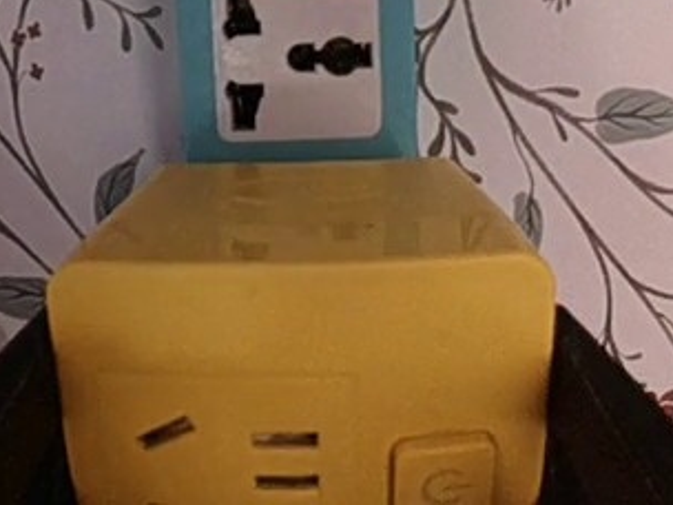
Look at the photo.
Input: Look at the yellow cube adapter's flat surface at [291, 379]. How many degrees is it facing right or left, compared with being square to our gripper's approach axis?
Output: left by 2 deg
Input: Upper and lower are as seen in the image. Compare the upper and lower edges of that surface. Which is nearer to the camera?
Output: the upper edge
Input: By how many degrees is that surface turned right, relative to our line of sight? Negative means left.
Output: -3
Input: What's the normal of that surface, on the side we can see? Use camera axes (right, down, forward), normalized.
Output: x=0.01, y=0.35, z=-0.94
